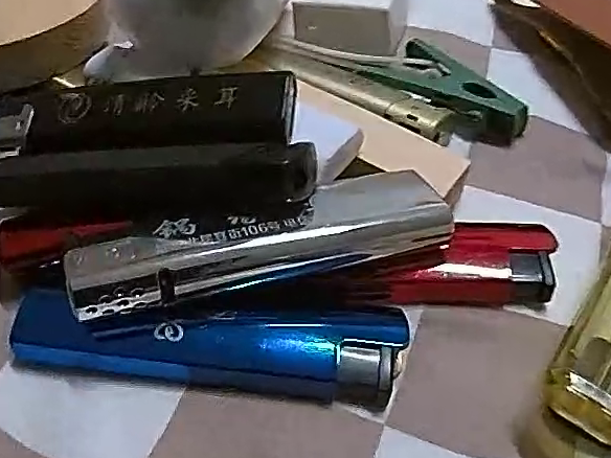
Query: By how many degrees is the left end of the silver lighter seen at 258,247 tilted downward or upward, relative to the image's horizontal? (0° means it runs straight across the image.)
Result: Down by 14 degrees
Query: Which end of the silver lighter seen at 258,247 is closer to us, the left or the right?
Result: Left
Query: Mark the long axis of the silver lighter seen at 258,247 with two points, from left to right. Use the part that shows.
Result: 68,297 and 449,202
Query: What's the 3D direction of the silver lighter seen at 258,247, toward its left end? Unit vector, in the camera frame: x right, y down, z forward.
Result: (-0.93, 0.22, -0.29)
